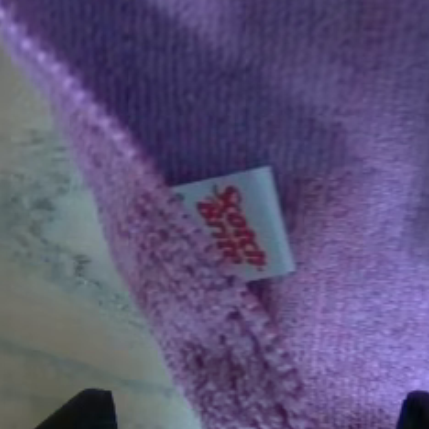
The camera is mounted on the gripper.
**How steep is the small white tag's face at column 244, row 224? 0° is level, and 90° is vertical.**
6°.

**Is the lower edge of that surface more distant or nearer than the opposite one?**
More distant.

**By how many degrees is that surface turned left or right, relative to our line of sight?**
Left by 2°.

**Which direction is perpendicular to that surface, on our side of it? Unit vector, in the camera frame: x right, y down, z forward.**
[-0.08, 0.41, -0.91]

